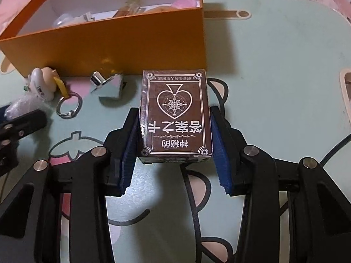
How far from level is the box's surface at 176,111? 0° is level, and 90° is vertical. 9°
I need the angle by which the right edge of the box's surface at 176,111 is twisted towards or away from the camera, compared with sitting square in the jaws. 3° towards
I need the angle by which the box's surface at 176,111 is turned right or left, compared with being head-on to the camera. 3° left
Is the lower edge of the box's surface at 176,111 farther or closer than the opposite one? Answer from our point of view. closer
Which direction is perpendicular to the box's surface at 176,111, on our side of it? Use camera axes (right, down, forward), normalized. (-0.05, -0.30, -0.95)
